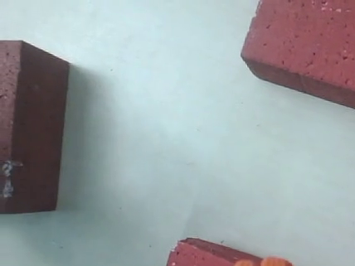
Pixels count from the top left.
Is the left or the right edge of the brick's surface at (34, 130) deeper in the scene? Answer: The right edge
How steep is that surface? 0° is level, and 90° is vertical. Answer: 90 deg
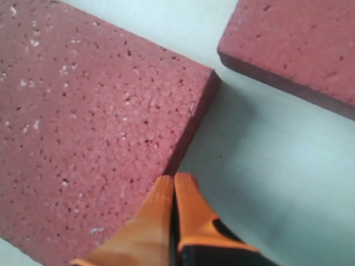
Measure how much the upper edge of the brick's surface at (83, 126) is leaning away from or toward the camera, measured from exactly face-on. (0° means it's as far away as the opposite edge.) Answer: 4 deg toward the camera
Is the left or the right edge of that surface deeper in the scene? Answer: The left edge
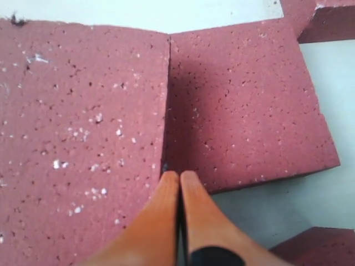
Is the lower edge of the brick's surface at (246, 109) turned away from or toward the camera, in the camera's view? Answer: Toward the camera
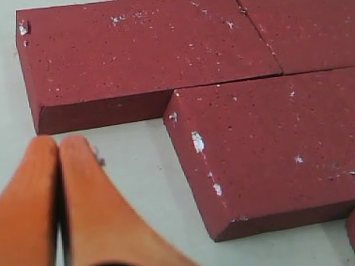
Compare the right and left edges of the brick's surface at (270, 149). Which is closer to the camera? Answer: The left edge
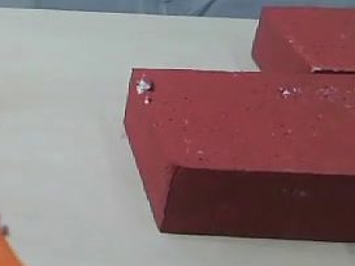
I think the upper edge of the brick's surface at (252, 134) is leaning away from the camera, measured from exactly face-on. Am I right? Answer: Yes
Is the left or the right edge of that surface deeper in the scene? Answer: The right edge
